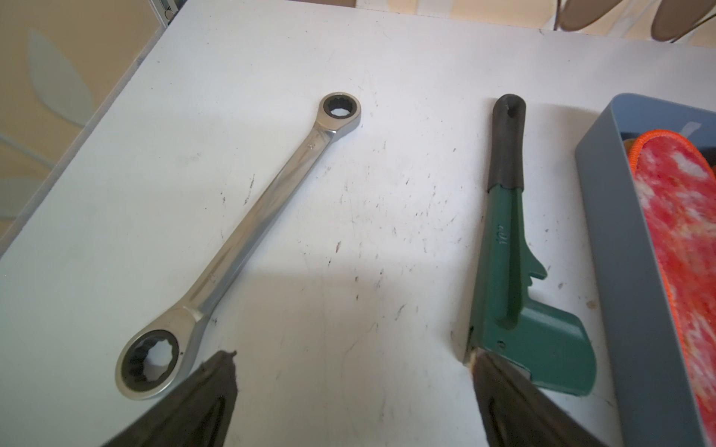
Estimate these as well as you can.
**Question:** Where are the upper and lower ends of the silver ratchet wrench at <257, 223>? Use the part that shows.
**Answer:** <351, 93> and <129, 398>

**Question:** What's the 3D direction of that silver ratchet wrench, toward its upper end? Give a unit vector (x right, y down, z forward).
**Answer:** [0.43, -0.79, 0.44]

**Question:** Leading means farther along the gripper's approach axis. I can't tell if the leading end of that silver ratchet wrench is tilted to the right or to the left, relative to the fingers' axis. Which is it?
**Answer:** right

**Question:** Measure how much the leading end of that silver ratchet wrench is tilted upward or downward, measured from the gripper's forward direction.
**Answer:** up by 34 deg

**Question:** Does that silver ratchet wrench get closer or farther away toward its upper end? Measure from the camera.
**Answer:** farther away

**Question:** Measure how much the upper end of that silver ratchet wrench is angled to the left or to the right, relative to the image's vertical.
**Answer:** right by 36 deg

